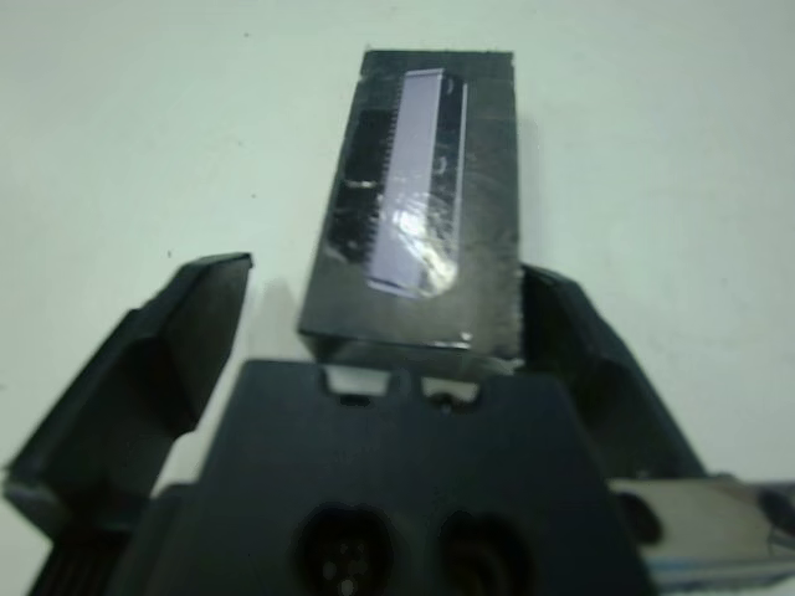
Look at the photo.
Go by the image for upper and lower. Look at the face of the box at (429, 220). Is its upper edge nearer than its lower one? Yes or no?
No.
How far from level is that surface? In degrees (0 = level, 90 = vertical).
2 degrees.
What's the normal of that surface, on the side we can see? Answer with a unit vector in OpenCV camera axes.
(0.00, -0.45, -0.89)
